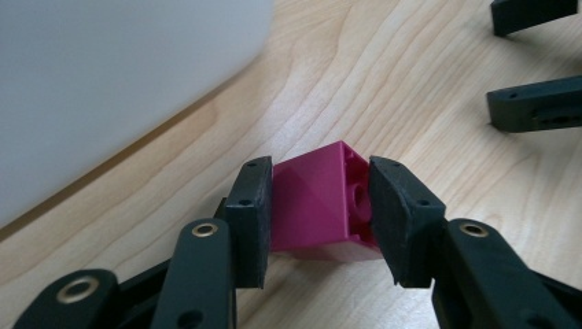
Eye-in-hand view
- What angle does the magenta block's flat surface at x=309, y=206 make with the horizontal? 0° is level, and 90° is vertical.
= 47 degrees
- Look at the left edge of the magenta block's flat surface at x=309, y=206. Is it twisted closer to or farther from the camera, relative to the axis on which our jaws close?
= Farther
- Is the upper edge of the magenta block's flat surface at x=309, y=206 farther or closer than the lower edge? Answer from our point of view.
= Farther
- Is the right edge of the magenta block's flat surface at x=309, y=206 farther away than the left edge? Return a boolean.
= False
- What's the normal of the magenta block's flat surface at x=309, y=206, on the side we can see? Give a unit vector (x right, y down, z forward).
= [-0.65, -0.34, -0.68]
